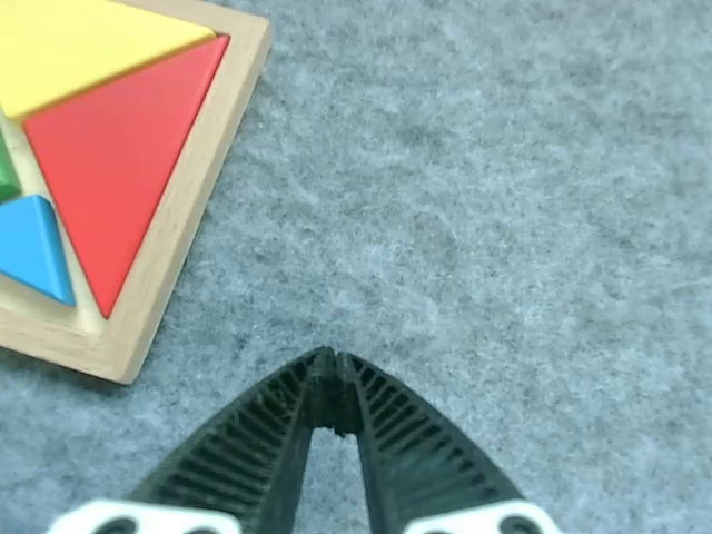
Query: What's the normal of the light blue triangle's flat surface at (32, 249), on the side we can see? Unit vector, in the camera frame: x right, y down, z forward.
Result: (0.00, -0.22, -0.98)
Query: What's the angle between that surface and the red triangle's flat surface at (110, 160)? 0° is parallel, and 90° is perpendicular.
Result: 2°
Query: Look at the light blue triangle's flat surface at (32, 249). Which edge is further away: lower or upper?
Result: upper
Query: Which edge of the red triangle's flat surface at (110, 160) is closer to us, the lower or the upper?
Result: lower
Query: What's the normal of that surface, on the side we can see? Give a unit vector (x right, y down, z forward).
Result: (0.03, -0.22, -0.97)
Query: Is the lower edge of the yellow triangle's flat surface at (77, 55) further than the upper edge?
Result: no
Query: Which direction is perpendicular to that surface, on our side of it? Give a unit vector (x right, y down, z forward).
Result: (0.02, -0.24, -0.97)
